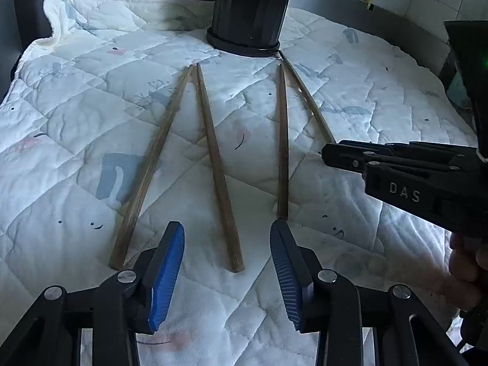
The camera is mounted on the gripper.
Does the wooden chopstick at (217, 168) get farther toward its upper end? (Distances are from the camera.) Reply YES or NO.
YES
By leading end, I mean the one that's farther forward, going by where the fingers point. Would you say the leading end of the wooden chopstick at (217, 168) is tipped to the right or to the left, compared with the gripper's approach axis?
to the left
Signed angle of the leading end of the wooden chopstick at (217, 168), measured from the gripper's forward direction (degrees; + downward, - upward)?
-32
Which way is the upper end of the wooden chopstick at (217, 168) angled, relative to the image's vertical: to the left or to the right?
to the left
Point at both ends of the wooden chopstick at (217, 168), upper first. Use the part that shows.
(197, 63) and (238, 271)
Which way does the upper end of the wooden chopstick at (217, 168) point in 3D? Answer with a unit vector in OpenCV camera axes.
(-0.21, -0.79, 0.58)
